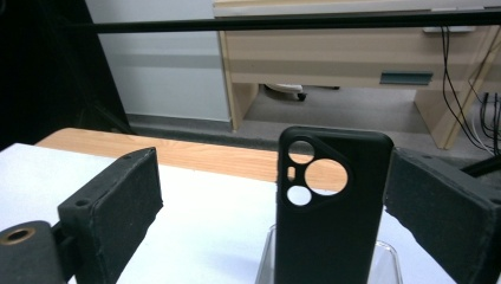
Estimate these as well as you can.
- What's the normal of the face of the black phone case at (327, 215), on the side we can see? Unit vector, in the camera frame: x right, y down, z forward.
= (-0.24, 0.36, -0.90)
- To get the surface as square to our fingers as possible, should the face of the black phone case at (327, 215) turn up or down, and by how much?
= Turn it 4 deg up
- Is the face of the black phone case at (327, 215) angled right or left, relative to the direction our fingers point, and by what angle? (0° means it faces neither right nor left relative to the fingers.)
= 14 deg left
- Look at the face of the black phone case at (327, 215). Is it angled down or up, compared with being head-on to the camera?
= Down
